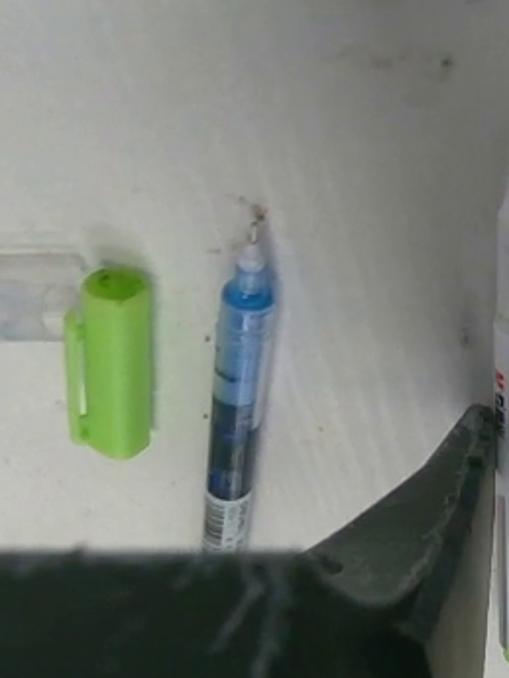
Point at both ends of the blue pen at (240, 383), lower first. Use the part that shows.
(224, 549) and (257, 222)
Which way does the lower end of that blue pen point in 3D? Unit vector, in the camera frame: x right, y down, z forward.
x=-0.08, y=0.78, z=0.62
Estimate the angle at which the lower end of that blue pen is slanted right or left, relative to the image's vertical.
left by 6 degrees
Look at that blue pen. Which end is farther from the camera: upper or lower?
lower
